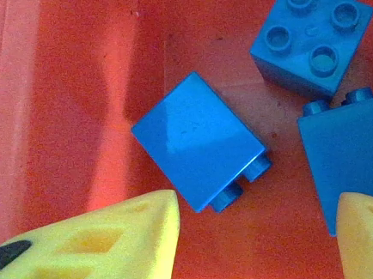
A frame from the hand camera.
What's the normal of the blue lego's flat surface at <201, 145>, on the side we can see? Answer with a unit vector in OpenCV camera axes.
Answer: [-0.31, -0.05, -0.95]
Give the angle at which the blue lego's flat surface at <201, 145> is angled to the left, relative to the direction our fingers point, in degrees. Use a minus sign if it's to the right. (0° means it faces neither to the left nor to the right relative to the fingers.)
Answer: 9
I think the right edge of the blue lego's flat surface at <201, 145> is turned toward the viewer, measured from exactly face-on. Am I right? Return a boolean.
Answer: True
